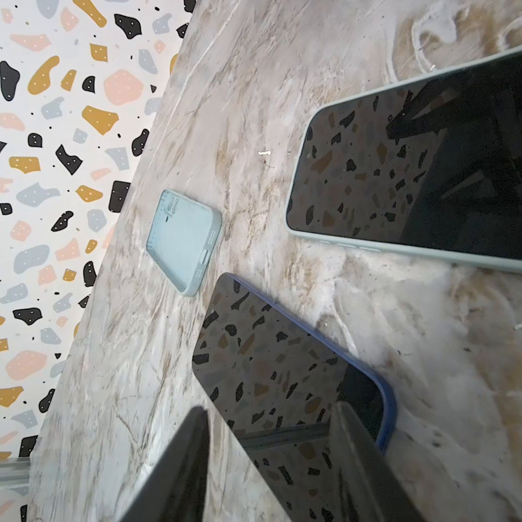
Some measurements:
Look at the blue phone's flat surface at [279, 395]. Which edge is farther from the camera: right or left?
left

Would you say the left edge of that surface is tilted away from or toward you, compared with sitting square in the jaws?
away

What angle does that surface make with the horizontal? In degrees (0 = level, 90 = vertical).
1 degree

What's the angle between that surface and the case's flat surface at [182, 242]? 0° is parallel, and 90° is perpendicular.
2 degrees

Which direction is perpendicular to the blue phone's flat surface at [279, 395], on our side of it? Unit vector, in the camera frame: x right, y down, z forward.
x=-0.78, y=-0.22, z=-0.59

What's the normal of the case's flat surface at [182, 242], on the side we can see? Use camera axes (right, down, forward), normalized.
x=-0.79, y=-0.19, z=-0.58

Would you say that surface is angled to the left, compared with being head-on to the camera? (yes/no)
yes

